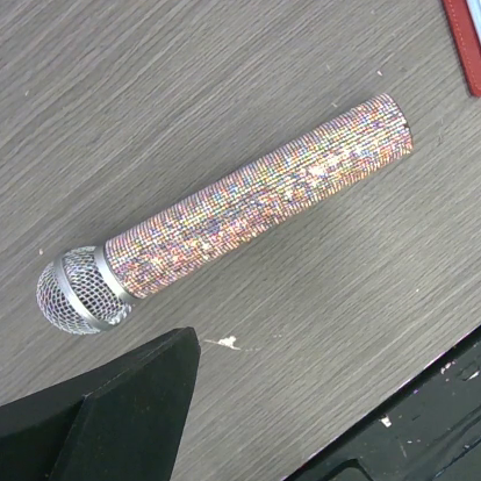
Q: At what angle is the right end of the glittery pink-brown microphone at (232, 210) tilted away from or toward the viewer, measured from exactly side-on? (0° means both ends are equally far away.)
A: toward the viewer by 6°
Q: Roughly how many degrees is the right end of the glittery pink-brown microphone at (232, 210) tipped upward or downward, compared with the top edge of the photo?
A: upward by 29°
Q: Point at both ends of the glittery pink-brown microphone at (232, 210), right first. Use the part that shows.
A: (403, 116) and (44, 315)
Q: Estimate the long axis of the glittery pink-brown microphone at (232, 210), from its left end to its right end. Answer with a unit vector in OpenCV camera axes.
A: (0.86, -0.49, -0.10)
